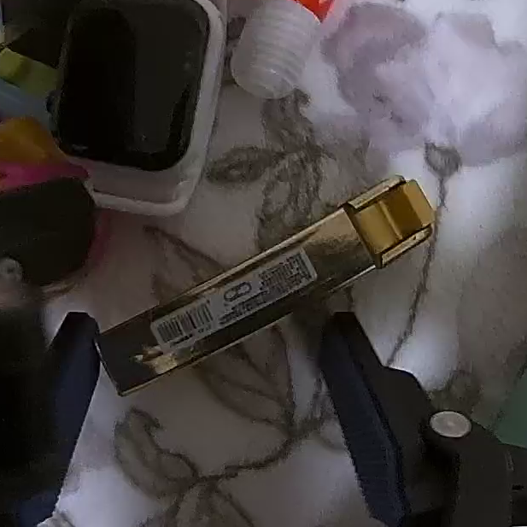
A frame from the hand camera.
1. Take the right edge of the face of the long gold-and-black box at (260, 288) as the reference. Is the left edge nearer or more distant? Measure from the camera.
More distant.
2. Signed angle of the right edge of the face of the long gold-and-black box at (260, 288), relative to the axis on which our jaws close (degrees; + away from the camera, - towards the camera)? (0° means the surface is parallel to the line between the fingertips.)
-15
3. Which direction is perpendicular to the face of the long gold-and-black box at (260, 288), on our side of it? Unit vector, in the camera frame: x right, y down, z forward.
[-0.15, 0.07, -0.99]
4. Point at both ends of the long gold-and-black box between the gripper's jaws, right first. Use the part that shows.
(424, 191) and (107, 371)
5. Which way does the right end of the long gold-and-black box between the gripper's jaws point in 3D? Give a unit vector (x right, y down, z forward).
[0.86, -0.49, -0.15]
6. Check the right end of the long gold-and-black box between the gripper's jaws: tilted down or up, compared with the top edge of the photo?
Up.
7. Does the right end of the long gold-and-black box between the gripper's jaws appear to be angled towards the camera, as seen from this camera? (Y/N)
Y
